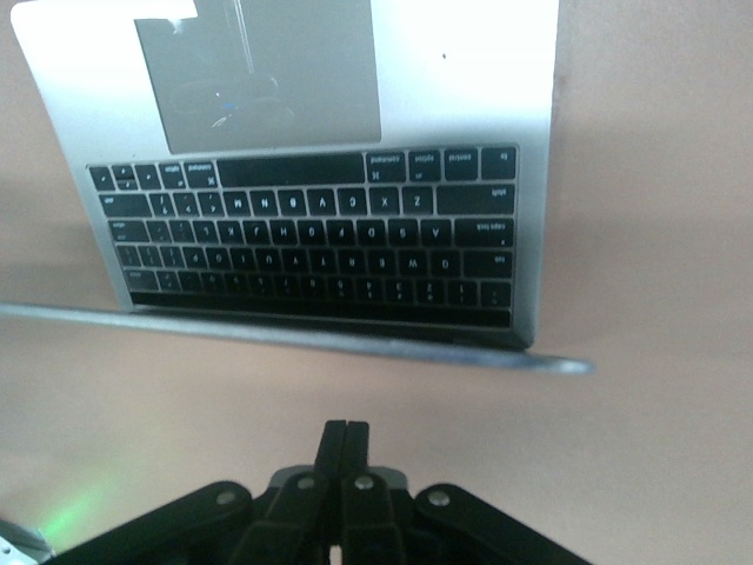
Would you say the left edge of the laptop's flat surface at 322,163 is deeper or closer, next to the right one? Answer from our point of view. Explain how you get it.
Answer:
Normal (right, down, forward): x=-0.27, y=0.42, z=-0.87
Result: deeper
